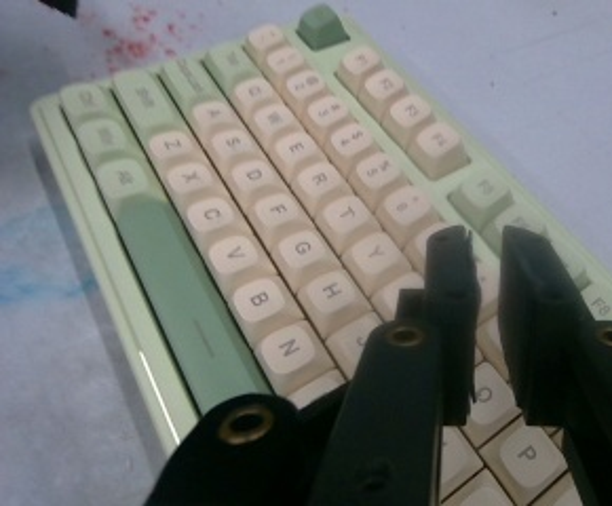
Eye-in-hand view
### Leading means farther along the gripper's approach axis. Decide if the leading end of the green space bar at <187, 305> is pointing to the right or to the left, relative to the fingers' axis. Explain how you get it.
Ends: upper <135, 197>; lower <237, 408>
Axis, lower to upper (right, down, forward): x=-0.44, y=-0.70, z=0.56
Fingers: x=0.27, y=-0.31, z=0.91
Result: Left.

